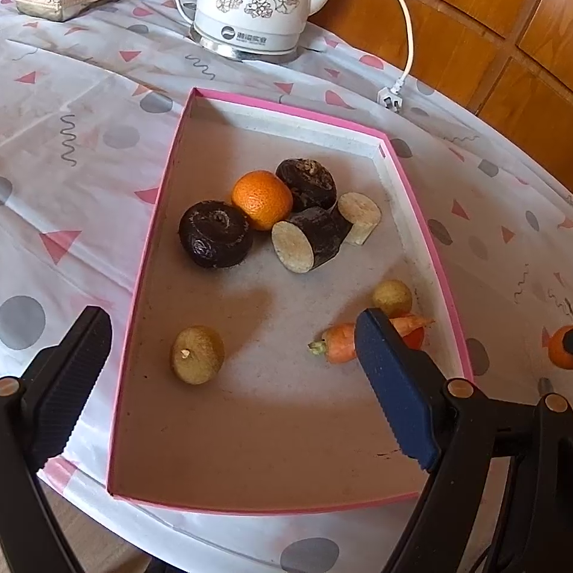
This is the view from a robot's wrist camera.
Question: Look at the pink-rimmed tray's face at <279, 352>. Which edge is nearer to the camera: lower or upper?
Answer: lower

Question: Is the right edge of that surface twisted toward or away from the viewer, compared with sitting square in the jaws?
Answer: away

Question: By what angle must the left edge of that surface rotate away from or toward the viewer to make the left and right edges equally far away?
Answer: turn it away from the viewer by 20 deg

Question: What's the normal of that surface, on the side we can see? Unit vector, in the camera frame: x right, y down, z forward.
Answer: [0.33, -0.51, -0.80]

